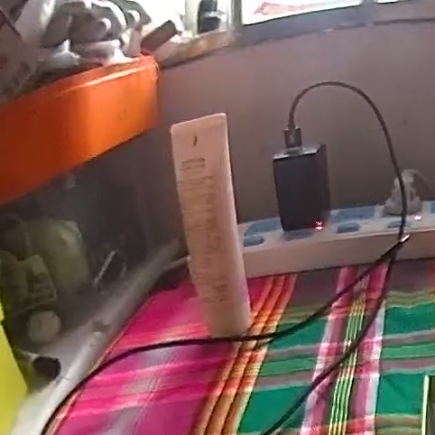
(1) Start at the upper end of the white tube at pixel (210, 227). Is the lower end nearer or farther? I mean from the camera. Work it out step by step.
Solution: Ends: lower (234, 336); upper (194, 118)
Axis, upper to lower (right, down, forward): x=0.23, y=0.96, z=0.16
Result: farther
